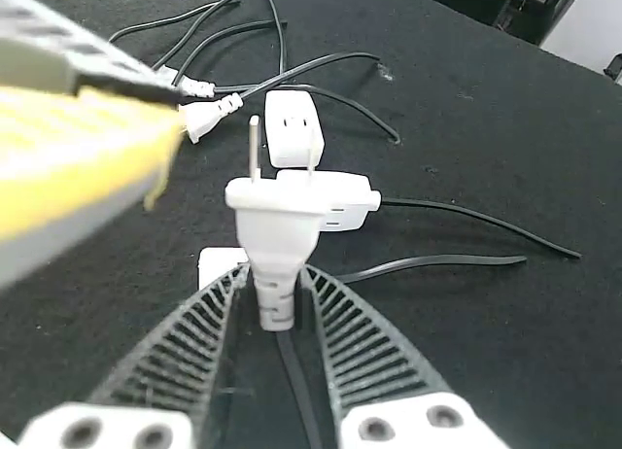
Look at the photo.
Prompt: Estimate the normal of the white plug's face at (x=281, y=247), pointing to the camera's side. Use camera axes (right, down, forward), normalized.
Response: (-0.01, 0.55, -0.84)

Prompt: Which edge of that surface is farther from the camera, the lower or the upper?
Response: lower

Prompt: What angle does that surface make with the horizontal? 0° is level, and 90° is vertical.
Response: 65 degrees

